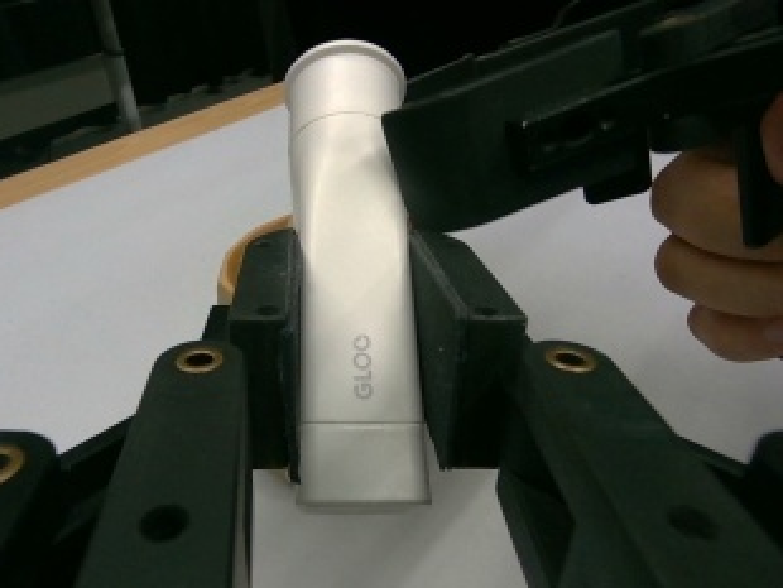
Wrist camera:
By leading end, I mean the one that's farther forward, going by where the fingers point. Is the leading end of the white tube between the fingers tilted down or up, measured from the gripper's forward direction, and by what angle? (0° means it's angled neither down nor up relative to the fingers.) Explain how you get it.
Ends: upper x=340, y=41; lower x=366, y=506
Axis, lower to upper (right, down, forward): (-0.07, -0.97, 0.23)
Fingers: (-0.14, -0.28, 0.95)
Result: 60 deg up
